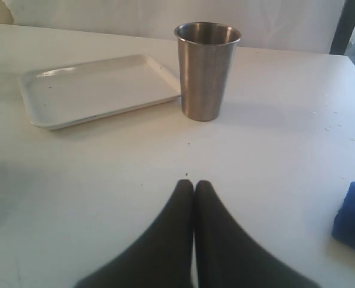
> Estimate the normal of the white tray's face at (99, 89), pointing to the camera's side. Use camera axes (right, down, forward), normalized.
x=0.02, y=-0.78, z=-0.63
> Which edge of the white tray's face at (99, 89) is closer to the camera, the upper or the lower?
Lower
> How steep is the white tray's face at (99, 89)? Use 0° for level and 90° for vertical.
1 deg
